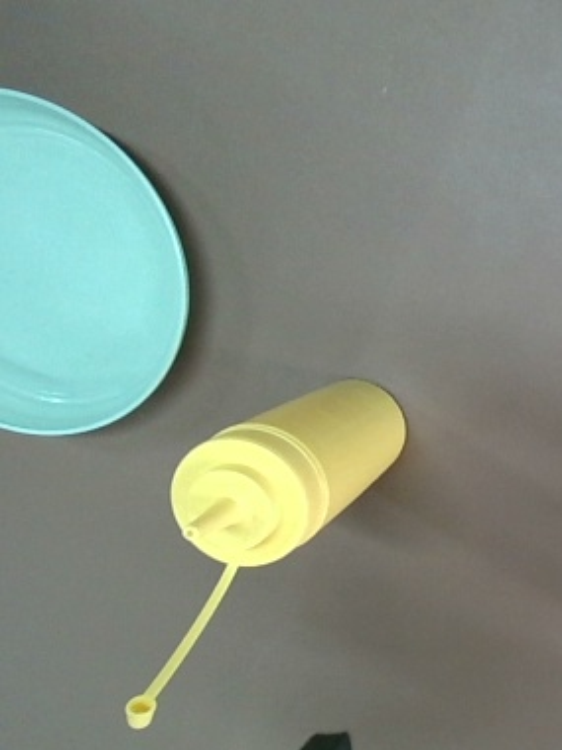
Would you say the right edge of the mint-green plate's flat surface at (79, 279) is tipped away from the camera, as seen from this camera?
no
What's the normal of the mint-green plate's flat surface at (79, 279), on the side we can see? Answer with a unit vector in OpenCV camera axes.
[-0.43, 0.14, -0.89]
